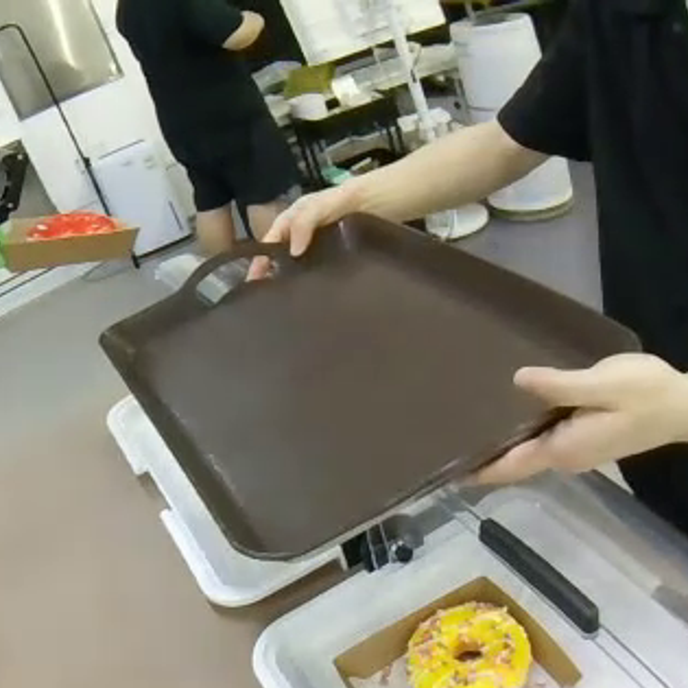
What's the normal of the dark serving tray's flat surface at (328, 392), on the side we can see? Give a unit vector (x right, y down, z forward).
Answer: x=-0.29, y=-0.80, z=-0.53
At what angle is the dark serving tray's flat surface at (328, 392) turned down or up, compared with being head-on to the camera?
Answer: Up by 53°
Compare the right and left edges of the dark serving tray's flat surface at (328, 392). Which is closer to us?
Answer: The right edge
